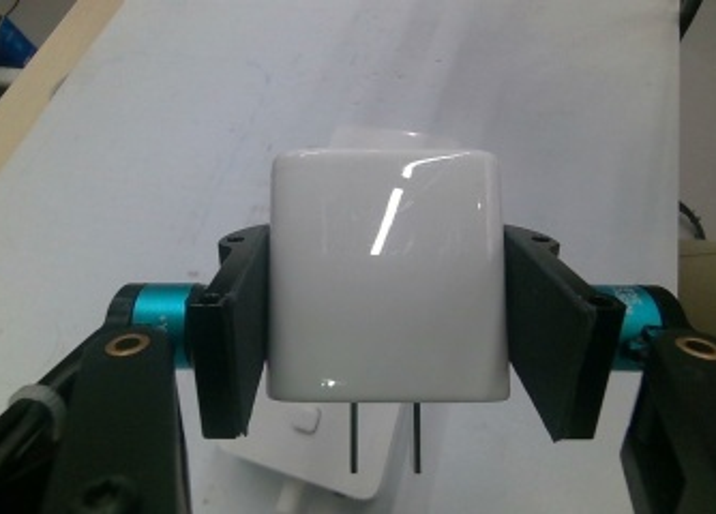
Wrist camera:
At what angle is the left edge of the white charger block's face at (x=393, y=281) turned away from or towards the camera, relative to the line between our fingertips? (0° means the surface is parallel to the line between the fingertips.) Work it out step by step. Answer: Normal (right, down, forward): [-0.01, -0.17, -0.98]
Line between the fingertips: [1.00, 0.00, 0.04]
Result: 2° away.
